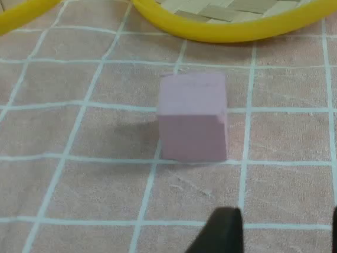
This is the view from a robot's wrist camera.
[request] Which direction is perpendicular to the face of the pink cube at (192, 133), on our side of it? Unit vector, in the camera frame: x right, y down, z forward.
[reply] (-0.14, 0.68, -0.72)
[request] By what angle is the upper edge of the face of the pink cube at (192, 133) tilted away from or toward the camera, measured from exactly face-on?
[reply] Toward by 44 degrees.
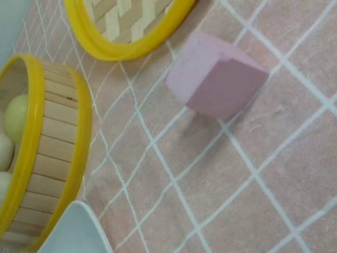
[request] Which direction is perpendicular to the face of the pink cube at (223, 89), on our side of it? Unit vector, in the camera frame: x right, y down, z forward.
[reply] (0.31, 0.58, -0.75)
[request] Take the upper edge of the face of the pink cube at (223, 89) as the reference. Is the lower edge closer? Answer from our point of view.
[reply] No.
